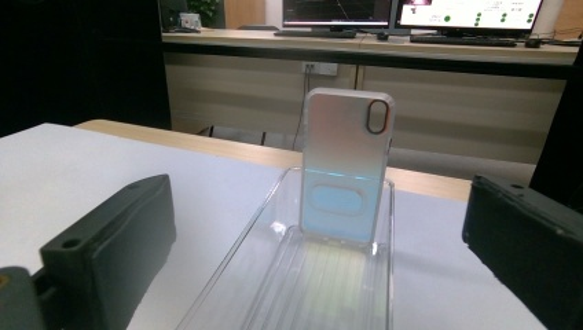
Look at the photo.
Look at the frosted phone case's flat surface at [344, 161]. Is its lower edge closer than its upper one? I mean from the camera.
No.

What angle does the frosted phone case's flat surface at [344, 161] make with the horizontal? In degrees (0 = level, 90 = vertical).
86 degrees.

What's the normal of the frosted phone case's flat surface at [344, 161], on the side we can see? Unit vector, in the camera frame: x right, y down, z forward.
(-0.26, 0.44, -0.86)

